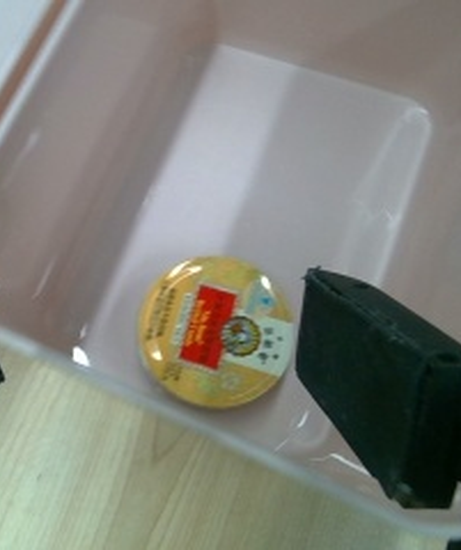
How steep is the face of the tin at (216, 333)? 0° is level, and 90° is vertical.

1°

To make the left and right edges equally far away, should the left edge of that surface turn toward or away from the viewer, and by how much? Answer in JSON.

{"turn": "away", "degrees": 7}

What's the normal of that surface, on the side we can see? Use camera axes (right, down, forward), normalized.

x=0.14, y=-0.24, z=-0.96

